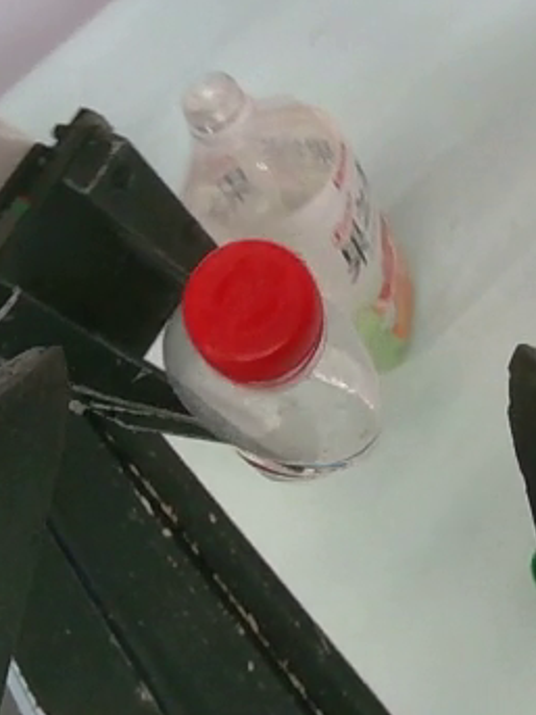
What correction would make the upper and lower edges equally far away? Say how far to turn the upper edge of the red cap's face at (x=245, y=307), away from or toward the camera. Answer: turn it toward the camera by 19°
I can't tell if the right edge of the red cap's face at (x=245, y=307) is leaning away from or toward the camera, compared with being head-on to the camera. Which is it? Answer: toward
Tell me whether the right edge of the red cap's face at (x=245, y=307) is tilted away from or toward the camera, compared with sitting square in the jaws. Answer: toward
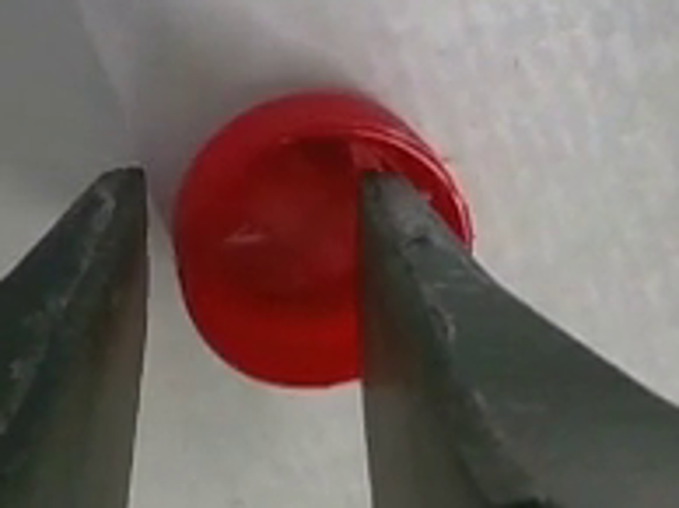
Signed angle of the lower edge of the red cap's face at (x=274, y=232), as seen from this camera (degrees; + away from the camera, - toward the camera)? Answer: 25
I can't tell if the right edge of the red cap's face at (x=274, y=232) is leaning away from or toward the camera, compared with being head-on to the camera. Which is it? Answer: away
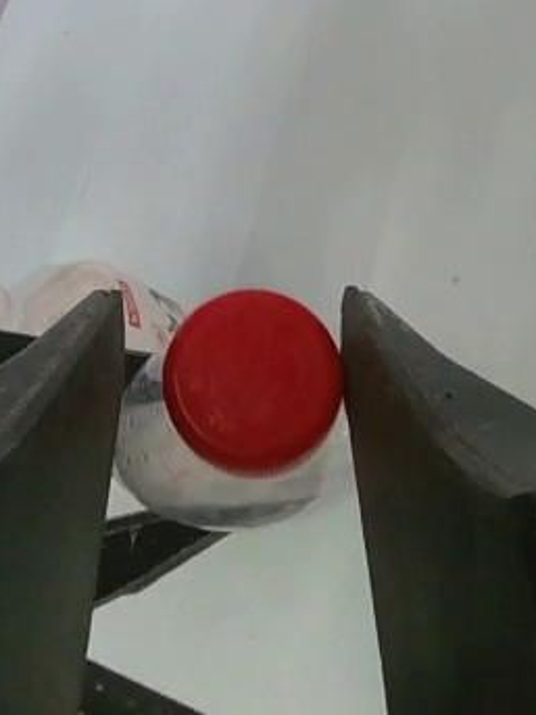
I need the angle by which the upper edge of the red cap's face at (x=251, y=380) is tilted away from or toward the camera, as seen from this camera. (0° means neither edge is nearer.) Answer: away by 8°
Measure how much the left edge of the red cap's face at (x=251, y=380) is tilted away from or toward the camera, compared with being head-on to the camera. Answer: 0°
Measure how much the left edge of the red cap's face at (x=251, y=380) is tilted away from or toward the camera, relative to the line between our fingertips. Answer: away by 1°
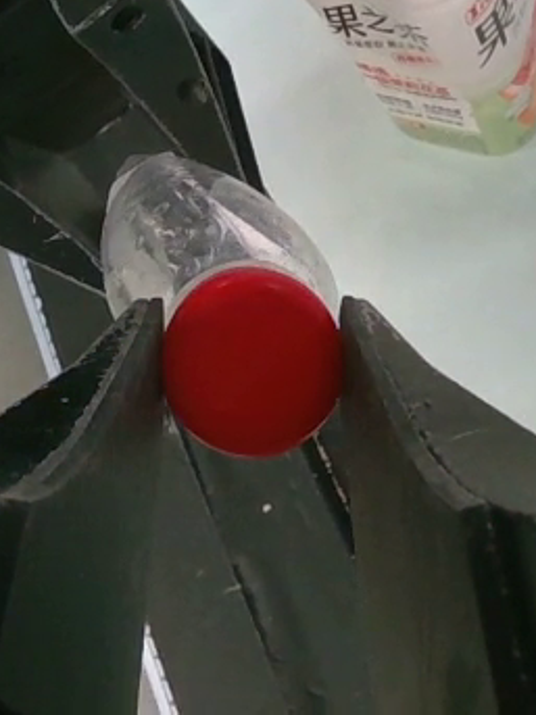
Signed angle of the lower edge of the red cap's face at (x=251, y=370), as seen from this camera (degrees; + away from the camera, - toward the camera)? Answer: 15
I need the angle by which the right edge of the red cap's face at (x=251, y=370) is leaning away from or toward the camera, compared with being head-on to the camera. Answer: away by 5°
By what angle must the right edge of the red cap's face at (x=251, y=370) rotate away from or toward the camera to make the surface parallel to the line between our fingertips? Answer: turn it toward the camera by 6°
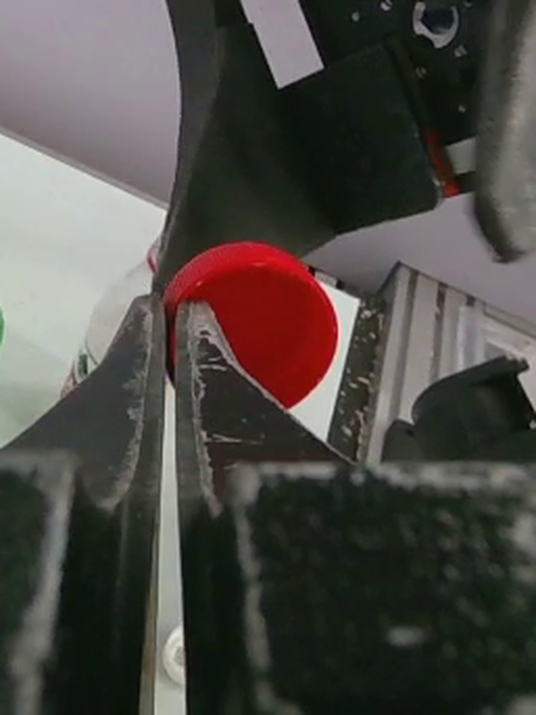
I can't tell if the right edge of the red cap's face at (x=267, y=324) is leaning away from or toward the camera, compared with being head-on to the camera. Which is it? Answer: away
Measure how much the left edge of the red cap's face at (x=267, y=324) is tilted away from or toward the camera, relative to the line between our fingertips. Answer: toward by 6°
